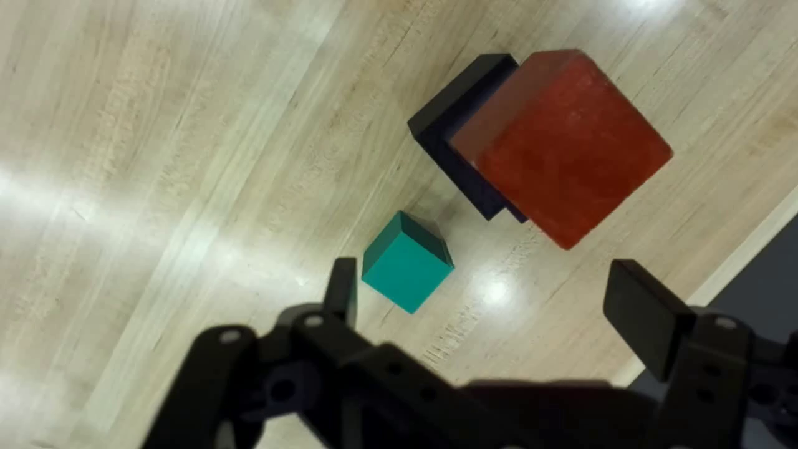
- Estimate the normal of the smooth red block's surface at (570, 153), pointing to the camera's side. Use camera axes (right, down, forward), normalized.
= (0.00, 0.34, -0.94)
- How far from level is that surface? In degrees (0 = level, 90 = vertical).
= 2 degrees.
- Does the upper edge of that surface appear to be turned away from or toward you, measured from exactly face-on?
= Toward.
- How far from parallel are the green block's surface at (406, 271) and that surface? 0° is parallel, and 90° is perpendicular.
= 3 degrees.
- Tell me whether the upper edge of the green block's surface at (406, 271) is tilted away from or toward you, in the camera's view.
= Toward.
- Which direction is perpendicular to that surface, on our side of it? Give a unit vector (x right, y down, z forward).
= (0.04, 0.32, -0.95)
